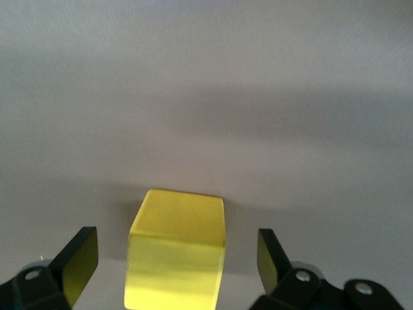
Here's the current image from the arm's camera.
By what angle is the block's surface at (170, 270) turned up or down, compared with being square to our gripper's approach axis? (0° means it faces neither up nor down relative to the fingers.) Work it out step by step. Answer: Normal (right, down, forward): x=-0.02, y=0.28, z=-0.96
Fingers: x=-0.03, y=-0.19, z=0.98
Result: Down by 5°.
